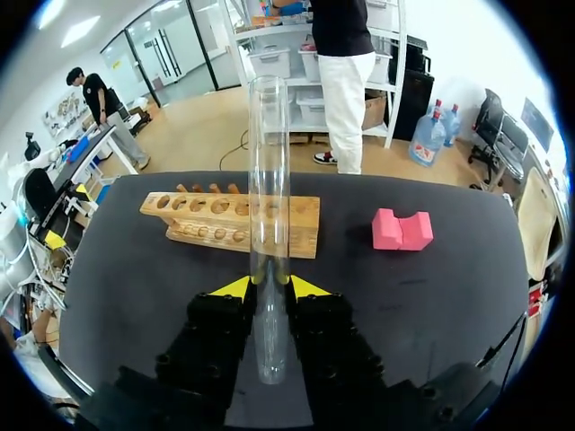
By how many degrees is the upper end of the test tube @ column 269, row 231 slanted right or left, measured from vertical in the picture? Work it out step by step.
Ends: upper column 269, row 76; lower column 272, row 383
Result: 1° left
